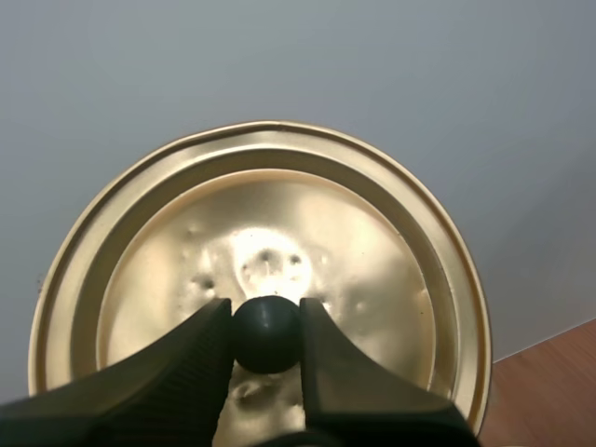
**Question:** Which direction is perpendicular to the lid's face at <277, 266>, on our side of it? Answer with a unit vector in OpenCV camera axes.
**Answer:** x=0.02, y=-0.17, z=-0.99

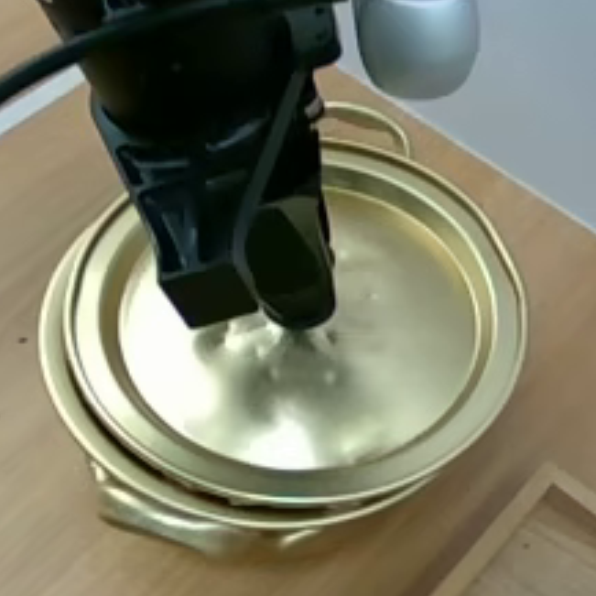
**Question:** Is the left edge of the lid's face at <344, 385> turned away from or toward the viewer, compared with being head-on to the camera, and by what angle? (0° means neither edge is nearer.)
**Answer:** 7° toward

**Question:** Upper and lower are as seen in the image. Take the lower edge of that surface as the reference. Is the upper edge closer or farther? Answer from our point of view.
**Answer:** farther

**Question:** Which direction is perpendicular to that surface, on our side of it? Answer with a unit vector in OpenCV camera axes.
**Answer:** x=0.07, y=-0.61, z=-0.79

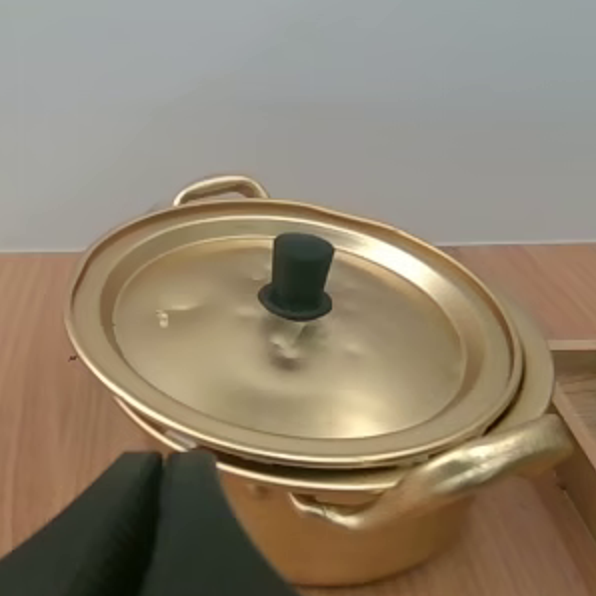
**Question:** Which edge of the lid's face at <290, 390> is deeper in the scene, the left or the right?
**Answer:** right

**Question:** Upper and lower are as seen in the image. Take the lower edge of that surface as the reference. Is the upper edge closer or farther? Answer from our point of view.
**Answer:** farther

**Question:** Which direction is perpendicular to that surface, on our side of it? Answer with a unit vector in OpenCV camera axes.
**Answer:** x=0.10, y=-0.85, z=-0.52

